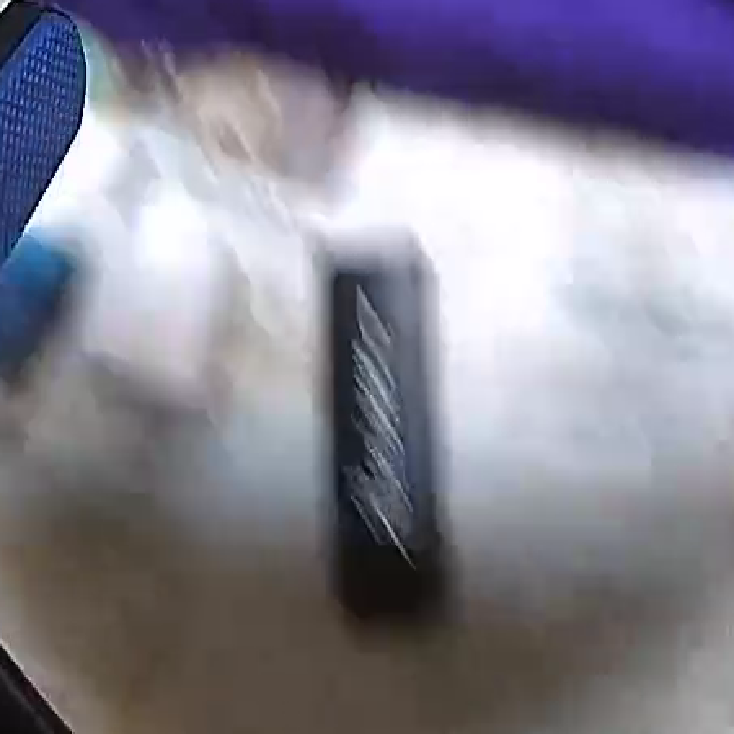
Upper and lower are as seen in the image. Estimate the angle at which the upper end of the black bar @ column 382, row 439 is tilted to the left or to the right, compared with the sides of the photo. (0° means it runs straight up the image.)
Left by 5 degrees.
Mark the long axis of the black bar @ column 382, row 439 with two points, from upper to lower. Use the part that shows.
column 370, row 250 and column 400, row 624
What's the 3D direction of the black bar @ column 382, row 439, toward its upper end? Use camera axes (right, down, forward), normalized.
(-0.04, -1.00, 0.01)
